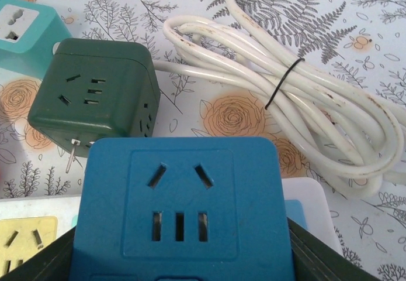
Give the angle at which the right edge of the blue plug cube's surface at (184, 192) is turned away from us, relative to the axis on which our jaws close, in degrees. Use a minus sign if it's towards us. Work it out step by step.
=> Normal (right, down, forward): [0.05, -0.40, -0.91]
Line between the fingertips: [1.00, -0.01, 0.06]
Result: 0
